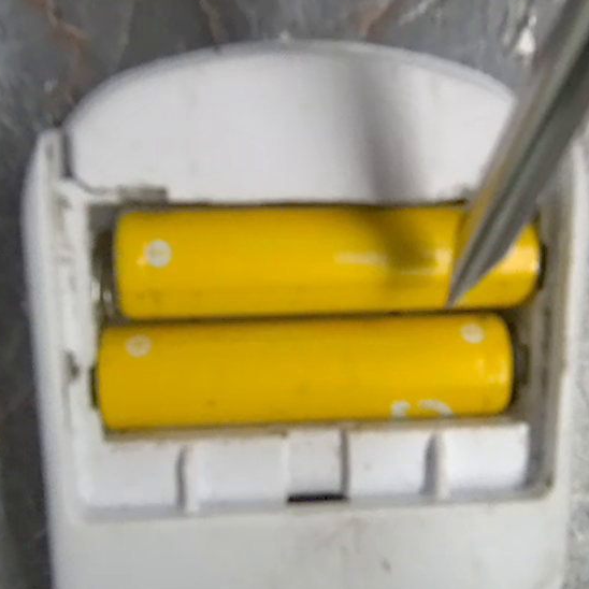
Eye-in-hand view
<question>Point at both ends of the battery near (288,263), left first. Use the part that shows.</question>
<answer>(111,267) and (464,259)</answer>
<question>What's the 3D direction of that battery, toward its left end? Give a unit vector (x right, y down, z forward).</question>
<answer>(-1.00, 0.02, -0.08)</answer>
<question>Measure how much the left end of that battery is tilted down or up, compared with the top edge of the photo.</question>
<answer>Down by 1 degree.</answer>
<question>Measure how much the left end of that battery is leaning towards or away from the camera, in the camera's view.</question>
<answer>Towards by 5 degrees.</answer>
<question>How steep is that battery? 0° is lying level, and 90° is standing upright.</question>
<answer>1 degree.</answer>
